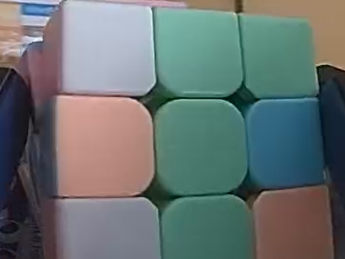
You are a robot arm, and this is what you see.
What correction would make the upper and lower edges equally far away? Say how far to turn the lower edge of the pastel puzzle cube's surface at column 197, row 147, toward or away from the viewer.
Turn it away from the viewer by 7°.
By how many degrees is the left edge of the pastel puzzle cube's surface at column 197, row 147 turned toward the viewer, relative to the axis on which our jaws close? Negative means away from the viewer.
17
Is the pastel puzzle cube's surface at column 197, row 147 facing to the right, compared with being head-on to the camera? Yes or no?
Yes.
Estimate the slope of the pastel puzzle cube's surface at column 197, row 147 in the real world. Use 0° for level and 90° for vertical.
16°.
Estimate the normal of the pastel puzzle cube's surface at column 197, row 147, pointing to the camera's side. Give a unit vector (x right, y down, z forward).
x=0.30, y=-0.14, z=-0.94
